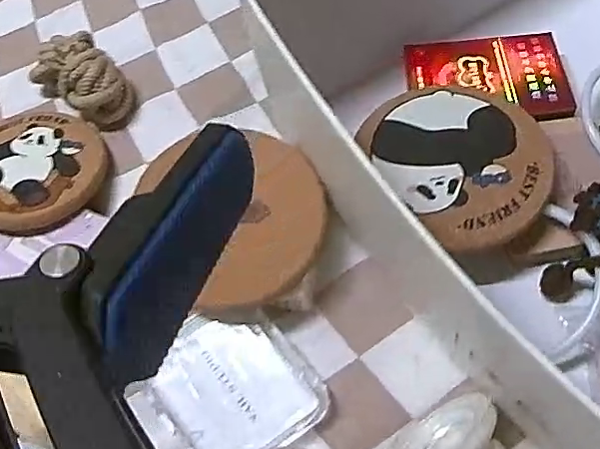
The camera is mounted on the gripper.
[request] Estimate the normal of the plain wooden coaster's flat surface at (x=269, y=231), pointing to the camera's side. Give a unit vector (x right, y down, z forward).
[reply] (-0.15, -0.41, -0.90)
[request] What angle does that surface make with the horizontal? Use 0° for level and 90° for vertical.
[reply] 2°
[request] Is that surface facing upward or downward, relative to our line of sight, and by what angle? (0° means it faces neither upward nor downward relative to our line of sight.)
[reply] Upward by 24°
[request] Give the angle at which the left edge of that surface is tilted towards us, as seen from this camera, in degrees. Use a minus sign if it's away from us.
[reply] -12
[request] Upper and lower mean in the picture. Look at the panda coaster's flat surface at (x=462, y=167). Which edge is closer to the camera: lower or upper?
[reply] The lower edge
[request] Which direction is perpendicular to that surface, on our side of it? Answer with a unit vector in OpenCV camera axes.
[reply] (-0.16, -0.49, -0.86)
